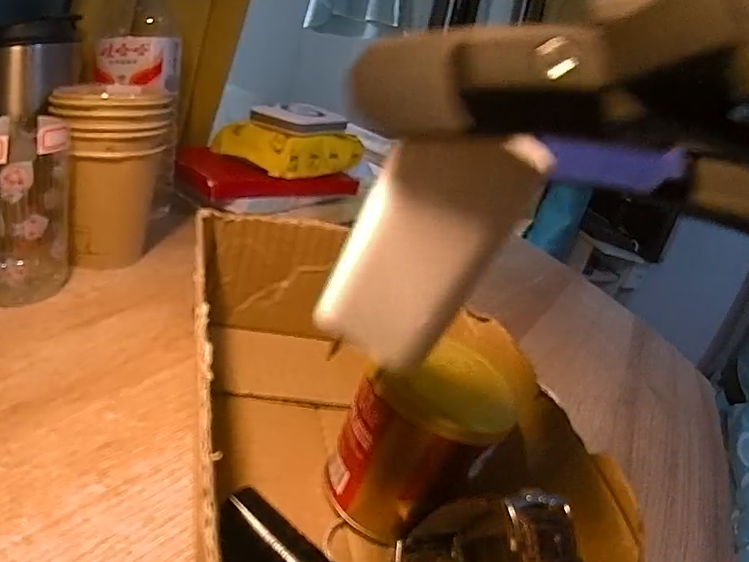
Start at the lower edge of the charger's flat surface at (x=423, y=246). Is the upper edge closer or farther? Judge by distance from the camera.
Closer
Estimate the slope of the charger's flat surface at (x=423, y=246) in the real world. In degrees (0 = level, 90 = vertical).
89°
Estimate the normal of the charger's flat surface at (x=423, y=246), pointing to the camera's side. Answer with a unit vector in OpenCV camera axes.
[-0.27, 0.32, -0.91]
